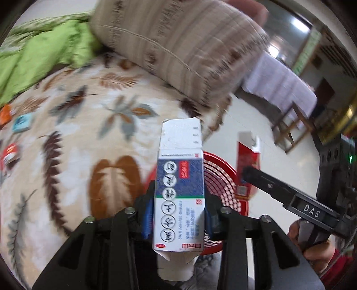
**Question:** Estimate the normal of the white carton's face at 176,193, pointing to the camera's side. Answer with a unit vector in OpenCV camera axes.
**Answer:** [-0.07, -0.56, -0.82]

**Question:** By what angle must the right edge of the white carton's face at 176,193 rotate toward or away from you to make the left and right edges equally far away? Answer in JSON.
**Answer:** {"turn": "away", "degrees": 5}

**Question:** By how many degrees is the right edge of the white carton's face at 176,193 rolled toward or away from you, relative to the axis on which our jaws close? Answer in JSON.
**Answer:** {"direction": "toward", "degrees": 5}

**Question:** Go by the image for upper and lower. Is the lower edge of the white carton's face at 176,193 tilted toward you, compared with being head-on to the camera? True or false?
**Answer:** true

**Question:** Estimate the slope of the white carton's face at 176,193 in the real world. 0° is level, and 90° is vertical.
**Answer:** 20 deg

